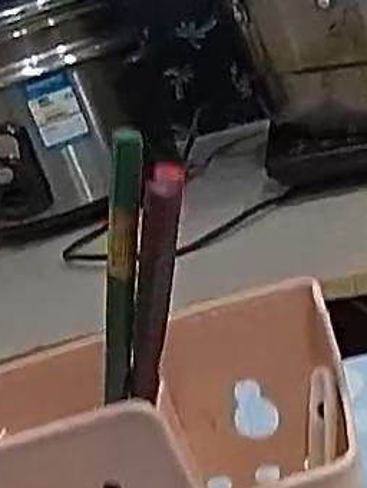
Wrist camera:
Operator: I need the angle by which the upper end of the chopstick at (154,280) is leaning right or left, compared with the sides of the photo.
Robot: Right by 6°
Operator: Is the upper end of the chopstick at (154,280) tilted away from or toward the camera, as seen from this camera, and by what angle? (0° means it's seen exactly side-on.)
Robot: Toward by 33°
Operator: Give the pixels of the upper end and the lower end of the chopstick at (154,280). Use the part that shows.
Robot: (166,162) and (141,399)
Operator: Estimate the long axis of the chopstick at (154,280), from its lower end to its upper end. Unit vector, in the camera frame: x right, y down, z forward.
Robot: x=0.11, y=-0.86, z=-0.49
